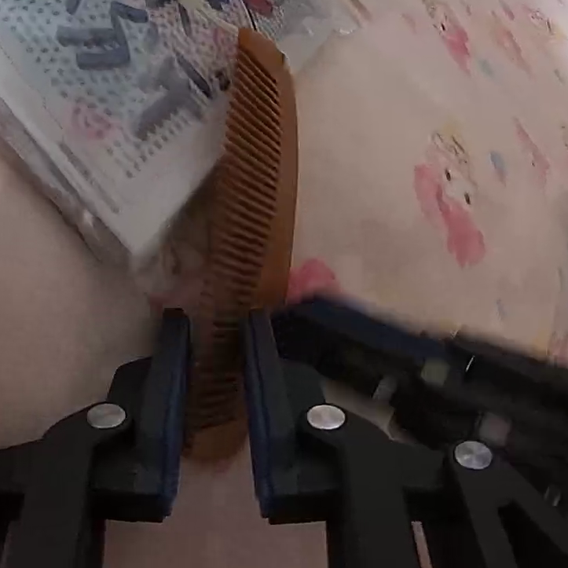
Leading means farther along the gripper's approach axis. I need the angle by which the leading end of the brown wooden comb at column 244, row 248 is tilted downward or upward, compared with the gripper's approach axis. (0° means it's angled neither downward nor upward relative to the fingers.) 56 deg upward
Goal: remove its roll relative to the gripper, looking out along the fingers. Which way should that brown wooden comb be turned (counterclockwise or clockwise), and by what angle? turn it 12 deg counterclockwise
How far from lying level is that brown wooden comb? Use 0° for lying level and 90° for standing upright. 9 deg
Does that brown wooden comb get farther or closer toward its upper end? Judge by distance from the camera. farther
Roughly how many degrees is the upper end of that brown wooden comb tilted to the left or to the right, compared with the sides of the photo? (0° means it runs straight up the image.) 9 deg to the right
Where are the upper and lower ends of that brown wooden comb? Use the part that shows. column 277, row 32 and column 206, row 463
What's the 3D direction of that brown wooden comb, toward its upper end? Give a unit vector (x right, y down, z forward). (0.14, -0.97, 0.18)
